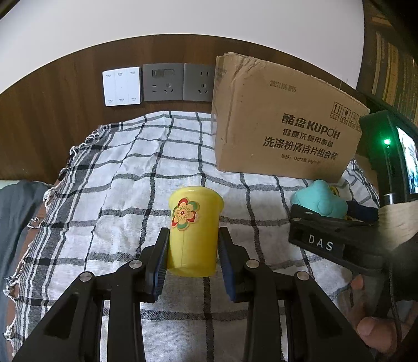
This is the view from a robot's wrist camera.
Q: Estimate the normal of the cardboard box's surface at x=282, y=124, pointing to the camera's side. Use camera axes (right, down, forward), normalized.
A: (0.03, 0.65, -0.76)
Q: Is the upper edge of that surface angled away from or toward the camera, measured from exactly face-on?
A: toward
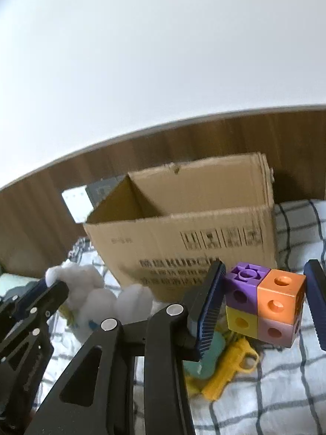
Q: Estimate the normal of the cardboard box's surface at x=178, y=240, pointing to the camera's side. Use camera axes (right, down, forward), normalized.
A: (-0.31, 0.59, -0.75)
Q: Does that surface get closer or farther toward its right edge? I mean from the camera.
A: closer
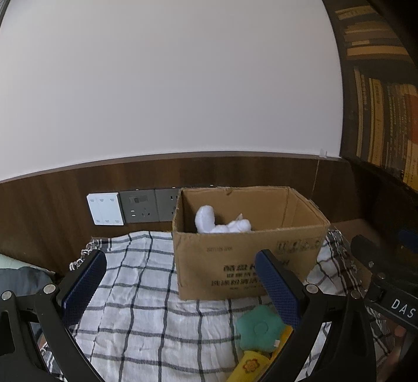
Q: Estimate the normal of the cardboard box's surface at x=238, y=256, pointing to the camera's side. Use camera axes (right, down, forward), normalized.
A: (0.06, 0.40, -0.92)
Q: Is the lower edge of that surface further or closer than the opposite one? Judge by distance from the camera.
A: further
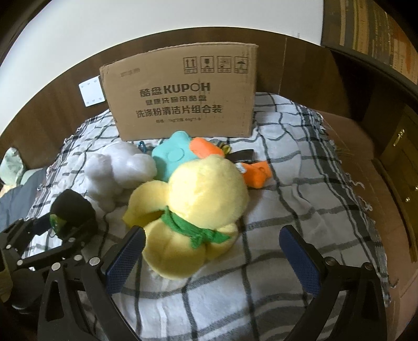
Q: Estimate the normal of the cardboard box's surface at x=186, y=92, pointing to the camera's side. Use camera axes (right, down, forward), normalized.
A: (-0.06, 0.72, -0.69)
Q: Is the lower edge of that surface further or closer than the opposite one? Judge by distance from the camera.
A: further
